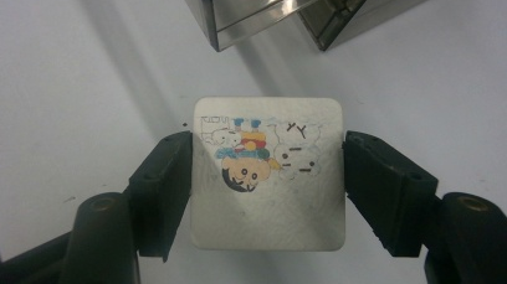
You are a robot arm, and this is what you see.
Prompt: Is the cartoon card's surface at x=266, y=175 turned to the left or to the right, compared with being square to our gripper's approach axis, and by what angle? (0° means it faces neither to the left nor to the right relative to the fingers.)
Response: 1° left

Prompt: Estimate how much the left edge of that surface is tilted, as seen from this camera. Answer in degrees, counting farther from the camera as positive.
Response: -4

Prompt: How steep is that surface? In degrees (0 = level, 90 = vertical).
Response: 6°

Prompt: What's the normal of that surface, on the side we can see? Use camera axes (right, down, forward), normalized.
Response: (0.03, -0.08, -1.00)

